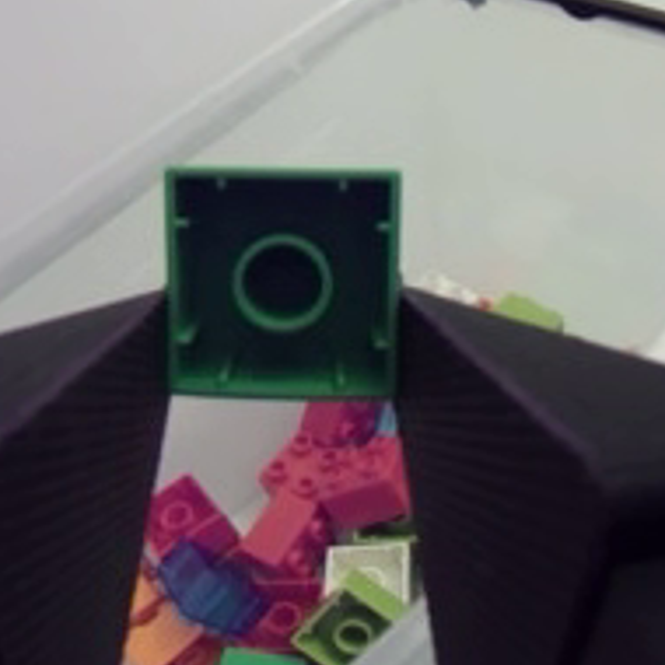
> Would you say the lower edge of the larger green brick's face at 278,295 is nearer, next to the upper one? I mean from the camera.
No
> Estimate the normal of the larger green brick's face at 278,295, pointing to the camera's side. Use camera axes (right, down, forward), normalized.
[0.04, 0.20, -0.98]
